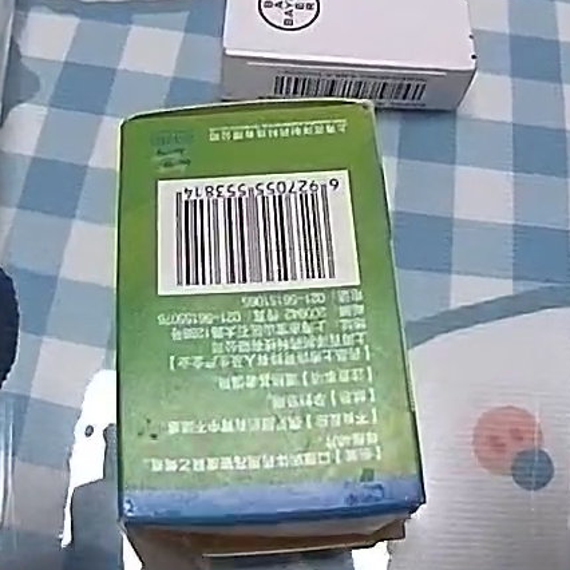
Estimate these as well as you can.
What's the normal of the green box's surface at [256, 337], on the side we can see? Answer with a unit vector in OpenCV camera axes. [0.01, -0.31, -0.95]
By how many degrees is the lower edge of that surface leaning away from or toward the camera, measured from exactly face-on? 15 deg toward the camera
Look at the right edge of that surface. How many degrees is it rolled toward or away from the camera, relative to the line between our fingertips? 2 deg away from the camera
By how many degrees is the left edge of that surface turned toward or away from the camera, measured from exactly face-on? 2 deg away from the camera
